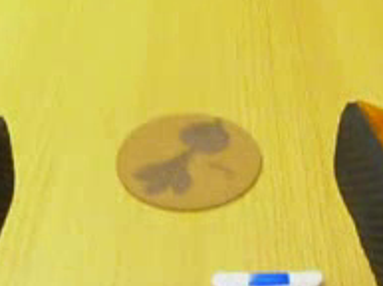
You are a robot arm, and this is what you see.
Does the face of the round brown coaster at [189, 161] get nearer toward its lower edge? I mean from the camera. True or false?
true
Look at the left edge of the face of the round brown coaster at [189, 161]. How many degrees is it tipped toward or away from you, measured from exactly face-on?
away from me by 3 degrees
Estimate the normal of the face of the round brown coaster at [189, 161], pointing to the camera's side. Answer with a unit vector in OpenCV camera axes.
[-0.04, -0.61, -0.79]
